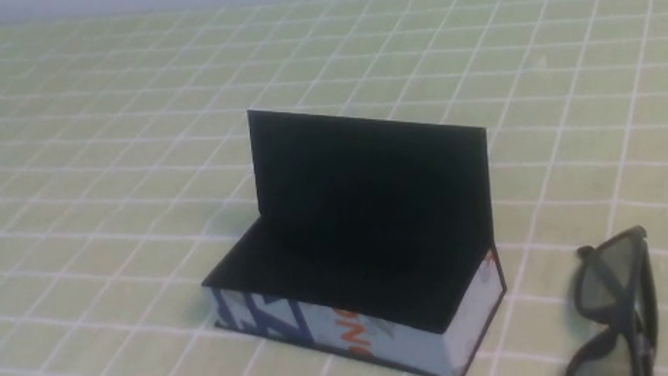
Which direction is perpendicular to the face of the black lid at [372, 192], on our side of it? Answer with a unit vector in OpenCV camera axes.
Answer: x=-0.54, y=0.32, z=-0.78
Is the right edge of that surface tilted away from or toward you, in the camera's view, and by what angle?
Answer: Toward me by 32 degrees.
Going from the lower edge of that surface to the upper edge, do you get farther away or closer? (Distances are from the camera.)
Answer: Closer.
